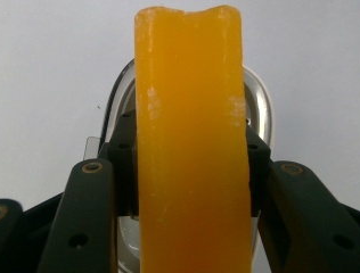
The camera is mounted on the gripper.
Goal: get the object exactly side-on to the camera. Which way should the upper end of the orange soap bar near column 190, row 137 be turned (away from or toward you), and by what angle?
turn it 5° toward me

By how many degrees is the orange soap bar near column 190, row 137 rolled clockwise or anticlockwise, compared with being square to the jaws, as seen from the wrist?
1° anticlockwise

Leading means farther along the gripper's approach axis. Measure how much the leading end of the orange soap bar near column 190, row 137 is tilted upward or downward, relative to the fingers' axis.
68° upward

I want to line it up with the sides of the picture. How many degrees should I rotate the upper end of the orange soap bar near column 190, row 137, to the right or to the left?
turn it 2° to the right

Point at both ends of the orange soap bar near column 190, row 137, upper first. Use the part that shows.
column 186, row 3 and column 194, row 272

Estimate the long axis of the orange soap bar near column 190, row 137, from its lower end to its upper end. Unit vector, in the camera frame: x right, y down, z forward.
(-0.03, -1.00, 0.07)

